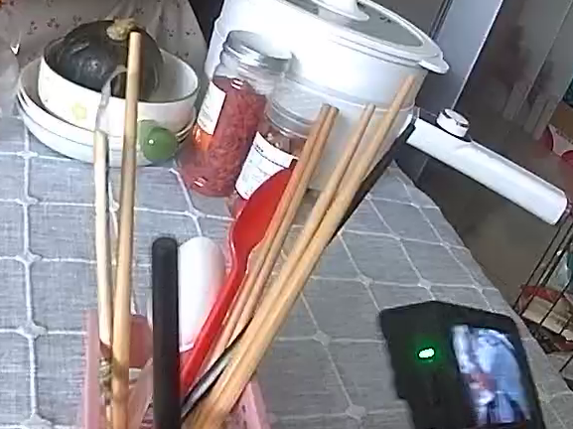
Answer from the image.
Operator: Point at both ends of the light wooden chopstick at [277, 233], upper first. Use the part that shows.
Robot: [331, 105] and [220, 360]
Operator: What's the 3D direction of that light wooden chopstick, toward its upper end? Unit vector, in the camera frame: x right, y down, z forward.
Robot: x=0.40, y=-0.90, z=0.17
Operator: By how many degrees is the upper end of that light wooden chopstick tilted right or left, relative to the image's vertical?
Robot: 24 degrees right
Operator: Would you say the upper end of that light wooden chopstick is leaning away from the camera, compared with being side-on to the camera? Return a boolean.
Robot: True
